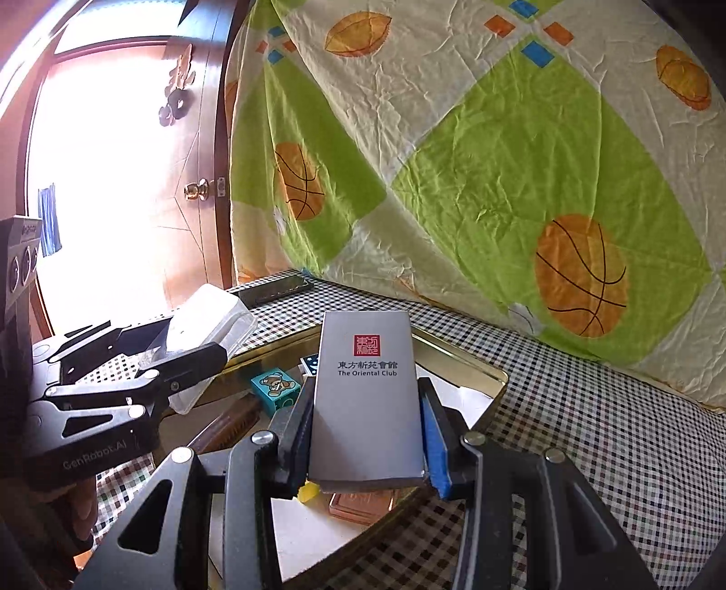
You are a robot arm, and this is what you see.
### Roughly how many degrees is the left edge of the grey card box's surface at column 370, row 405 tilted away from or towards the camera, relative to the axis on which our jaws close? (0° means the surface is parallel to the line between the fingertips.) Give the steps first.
Normal (right, down, forward): [-0.02, -0.69, -0.73]
Line between the fingertips: [1.00, 0.00, -0.01]
Result: 1° away from the camera

